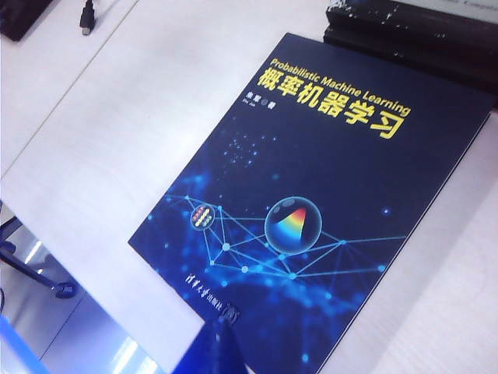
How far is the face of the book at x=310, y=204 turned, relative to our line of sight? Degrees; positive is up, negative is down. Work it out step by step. Normal (right, down, forward): (-0.38, -0.36, -0.85)
Result: 19
